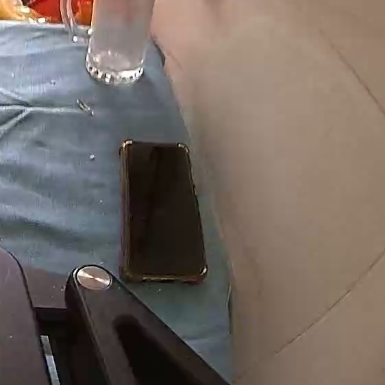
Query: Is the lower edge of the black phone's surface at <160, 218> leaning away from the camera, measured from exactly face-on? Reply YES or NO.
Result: NO
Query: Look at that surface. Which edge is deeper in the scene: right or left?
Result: right
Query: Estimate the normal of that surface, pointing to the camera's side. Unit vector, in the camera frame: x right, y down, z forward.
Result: x=0.31, y=-0.64, z=-0.70
